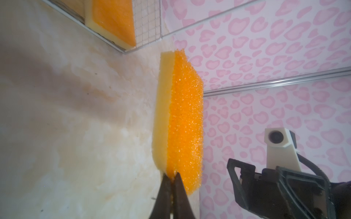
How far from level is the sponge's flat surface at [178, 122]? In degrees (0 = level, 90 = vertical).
9 degrees.

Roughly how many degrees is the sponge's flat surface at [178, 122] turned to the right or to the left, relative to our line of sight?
63 degrees to the right.

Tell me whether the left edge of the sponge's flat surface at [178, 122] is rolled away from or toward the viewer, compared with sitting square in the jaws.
Toward the viewer.

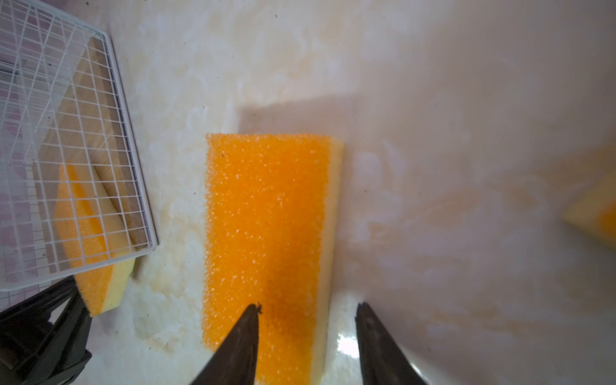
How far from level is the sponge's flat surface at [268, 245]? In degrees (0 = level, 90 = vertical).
2 degrees.

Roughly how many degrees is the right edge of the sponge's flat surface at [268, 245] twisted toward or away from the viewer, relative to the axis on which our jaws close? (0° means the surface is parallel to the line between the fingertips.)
28 degrees toward the viewer.

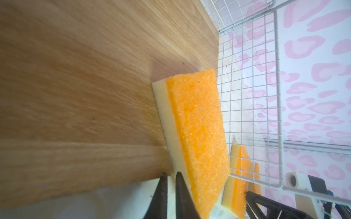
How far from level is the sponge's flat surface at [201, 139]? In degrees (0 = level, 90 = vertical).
4 degrees.

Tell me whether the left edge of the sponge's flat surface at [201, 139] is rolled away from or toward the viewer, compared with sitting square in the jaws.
Toward the viewer.

